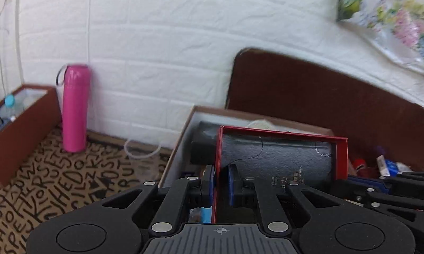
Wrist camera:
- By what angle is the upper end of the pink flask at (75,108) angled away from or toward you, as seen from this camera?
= toward by 15 deg
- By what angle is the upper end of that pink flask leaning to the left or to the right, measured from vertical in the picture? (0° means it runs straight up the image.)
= right by 4 deg
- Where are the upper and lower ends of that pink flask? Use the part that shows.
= (80,64) and (74,152)
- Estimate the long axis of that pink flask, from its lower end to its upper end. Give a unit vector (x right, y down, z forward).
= (0.23, -0.94, -0.24)
